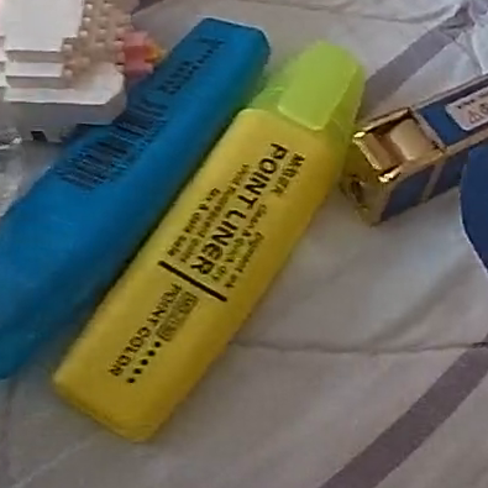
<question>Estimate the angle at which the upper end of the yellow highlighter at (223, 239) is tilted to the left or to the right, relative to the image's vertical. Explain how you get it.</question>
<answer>Ends: upper (341, 48); lower (94, 419)
Result: 34 degrees to the right</answer>
